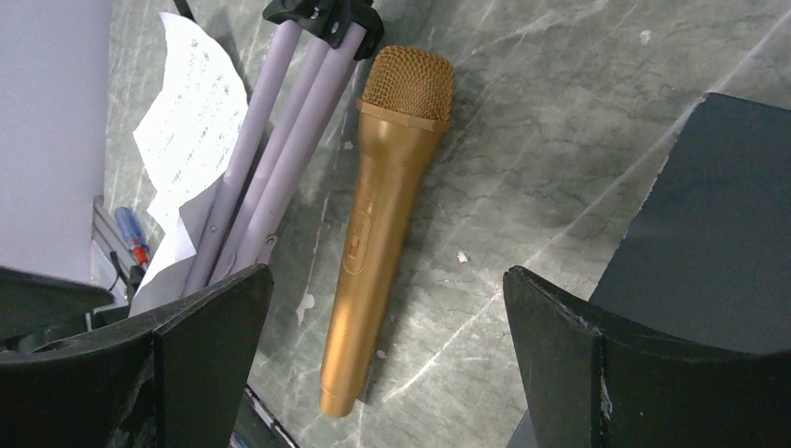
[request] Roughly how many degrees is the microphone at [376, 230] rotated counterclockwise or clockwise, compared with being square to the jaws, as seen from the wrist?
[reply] clockwise by 15°
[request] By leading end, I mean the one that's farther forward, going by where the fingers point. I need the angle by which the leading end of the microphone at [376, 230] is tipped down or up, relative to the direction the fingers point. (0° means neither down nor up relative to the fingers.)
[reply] up by 63°
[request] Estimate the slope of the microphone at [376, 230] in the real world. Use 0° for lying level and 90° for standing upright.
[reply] 5°
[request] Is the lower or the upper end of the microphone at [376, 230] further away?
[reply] lower
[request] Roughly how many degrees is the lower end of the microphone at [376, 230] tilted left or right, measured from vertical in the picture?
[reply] left by 13°
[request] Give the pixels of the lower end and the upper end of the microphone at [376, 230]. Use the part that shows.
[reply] [332, 416] and [419, 49]
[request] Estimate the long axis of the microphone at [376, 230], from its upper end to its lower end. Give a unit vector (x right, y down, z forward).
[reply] [-0.23, 0.89, 0.39]
